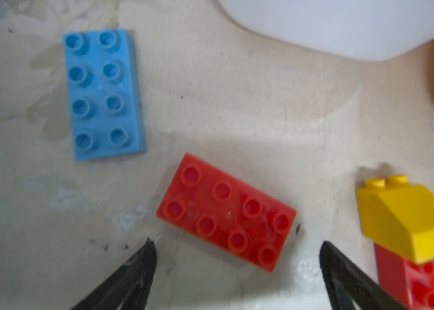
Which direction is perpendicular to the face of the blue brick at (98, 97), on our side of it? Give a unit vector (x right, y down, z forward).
x=0.00, y=-0.04, z=-1.00
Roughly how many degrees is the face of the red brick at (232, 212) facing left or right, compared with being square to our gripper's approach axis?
Right by 9°
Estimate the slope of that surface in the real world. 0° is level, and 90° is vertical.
3°
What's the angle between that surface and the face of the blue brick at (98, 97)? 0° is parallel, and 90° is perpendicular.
3°
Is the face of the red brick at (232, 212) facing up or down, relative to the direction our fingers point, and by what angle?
Up by 33°
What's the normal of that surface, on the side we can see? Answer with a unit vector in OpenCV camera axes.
x=0.02, y=-0.08, z=-1.00
